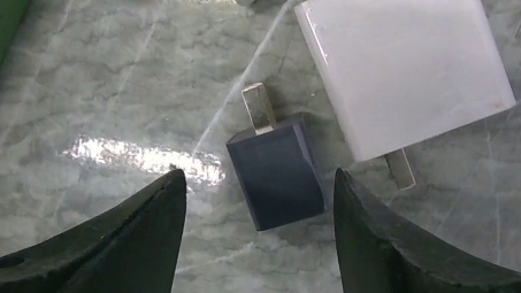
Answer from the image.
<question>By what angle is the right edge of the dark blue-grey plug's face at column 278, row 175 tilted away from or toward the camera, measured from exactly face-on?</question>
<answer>Toward by 5 degrees</answer>
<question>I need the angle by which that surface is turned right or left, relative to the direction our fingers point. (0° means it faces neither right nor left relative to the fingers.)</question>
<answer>Left by 6 degrees</answer>
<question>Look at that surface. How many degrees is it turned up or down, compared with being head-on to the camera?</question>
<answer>Down by 16 degrees</answer>
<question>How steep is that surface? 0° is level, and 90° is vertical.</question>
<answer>2 degrees</answer>
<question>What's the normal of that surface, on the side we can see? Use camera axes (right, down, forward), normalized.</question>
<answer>x=-0.11, y=0.22, z=-0.97</answer>
